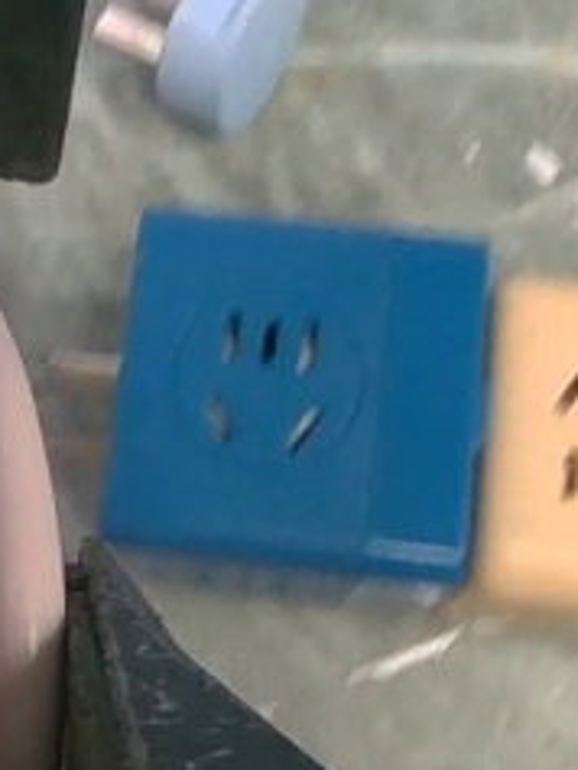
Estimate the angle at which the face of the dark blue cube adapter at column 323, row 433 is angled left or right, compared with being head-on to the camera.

4° right

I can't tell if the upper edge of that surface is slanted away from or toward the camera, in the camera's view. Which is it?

away from the camera

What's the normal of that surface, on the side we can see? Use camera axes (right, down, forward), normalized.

(0.05, -0.25, -0.97)

